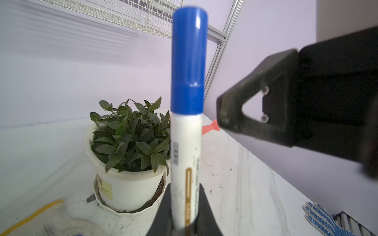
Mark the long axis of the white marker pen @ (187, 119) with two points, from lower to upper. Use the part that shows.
(182, 235) and (191, 6)

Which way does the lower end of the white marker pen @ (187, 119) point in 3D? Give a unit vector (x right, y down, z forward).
(-0.04, 0.98, 0.22)

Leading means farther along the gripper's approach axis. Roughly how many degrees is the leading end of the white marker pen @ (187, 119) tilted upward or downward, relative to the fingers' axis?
Up by 75°.

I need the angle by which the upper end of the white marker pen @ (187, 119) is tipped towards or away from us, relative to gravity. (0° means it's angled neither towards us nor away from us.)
Away by 14°.

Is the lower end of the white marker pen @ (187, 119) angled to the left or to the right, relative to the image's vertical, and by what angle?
Left by 2°.

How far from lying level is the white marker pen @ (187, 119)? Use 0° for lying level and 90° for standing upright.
66°.

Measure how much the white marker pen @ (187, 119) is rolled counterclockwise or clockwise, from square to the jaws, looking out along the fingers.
CW by 2°.

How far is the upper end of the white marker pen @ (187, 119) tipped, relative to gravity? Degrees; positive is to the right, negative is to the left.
-20

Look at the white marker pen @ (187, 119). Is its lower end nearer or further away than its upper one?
Further away.

